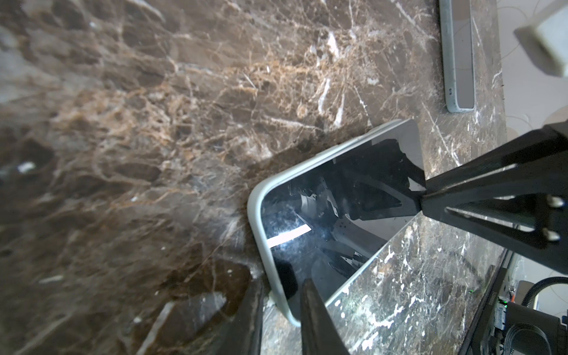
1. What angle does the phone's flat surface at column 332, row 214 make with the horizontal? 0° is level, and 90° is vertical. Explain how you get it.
Normal (right, down, forward): [0.54, 0.02, -0.84]
Up: [0.56, -0.02, -0.83]
Result: 2°
